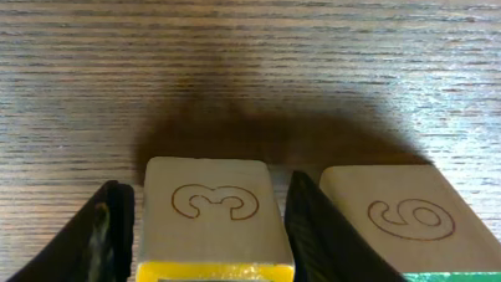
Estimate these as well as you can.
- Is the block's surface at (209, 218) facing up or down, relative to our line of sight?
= up
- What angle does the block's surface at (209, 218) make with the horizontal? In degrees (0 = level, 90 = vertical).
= 86 degrees
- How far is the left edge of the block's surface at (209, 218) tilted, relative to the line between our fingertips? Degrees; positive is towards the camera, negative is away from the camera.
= 1
